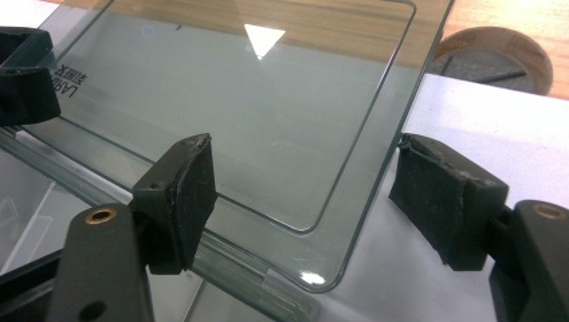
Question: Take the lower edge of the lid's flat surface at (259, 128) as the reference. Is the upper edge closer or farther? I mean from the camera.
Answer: farther

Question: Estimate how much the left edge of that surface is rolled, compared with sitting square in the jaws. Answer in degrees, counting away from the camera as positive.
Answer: 16

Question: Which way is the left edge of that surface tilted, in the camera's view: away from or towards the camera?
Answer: away

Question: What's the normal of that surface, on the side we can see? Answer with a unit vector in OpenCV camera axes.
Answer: [-0.27, -0.29, -0.92]

